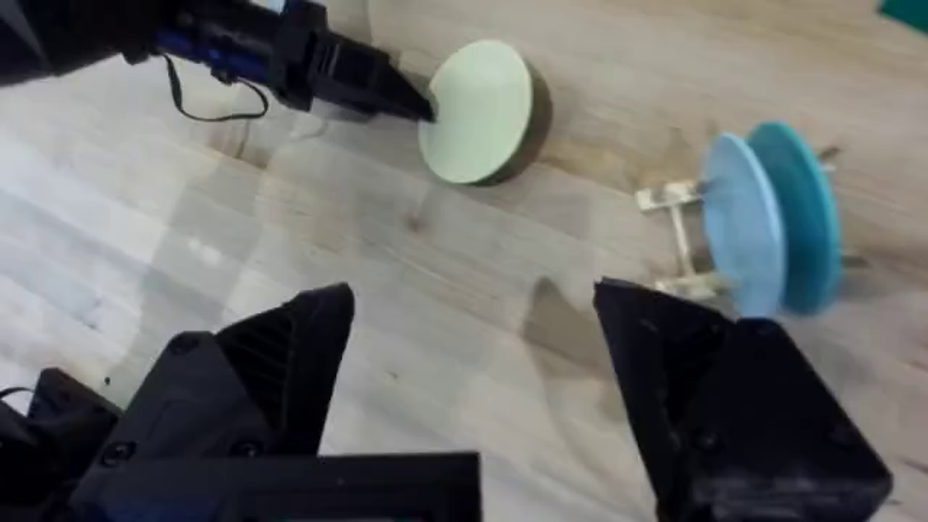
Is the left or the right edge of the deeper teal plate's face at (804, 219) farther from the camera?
left

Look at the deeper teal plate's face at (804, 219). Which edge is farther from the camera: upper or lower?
lower

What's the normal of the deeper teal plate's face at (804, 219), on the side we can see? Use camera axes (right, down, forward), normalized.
[-0.98, 0.15, 0.10]

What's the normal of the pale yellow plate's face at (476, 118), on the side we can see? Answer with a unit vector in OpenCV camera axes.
[-0.52, -0.09, -0.85]

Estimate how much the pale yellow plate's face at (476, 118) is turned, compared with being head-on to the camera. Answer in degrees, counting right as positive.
-32

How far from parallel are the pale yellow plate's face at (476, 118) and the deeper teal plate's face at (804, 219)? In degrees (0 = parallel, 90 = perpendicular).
65 degrees

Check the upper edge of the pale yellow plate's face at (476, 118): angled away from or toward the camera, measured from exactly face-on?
away

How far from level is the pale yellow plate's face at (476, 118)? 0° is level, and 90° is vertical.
14 degrees

